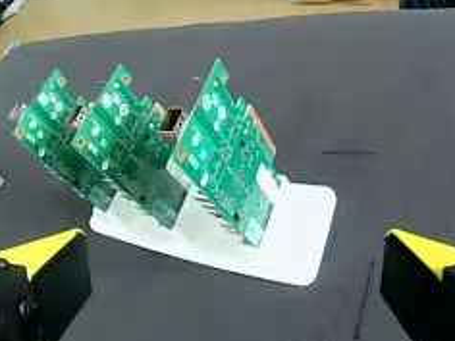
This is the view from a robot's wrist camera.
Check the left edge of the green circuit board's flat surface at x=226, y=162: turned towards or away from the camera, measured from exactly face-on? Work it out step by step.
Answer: Normal (right, down, forward): x=0.85, y=0.11, z=-0.51
Result: towards the camera
